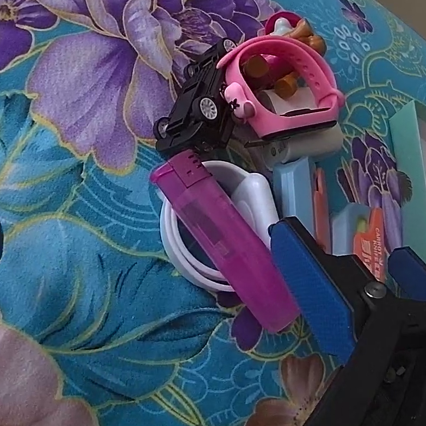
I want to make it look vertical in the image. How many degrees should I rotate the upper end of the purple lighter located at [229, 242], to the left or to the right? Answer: turn it right by 35°
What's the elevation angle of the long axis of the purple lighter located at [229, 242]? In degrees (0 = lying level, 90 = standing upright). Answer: 5°
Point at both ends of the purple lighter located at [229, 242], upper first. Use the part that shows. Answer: [169, 158] and [288, 325]
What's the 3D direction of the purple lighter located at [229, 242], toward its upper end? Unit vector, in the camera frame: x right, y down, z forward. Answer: x=-0.58, y=-0.81, z=0.04
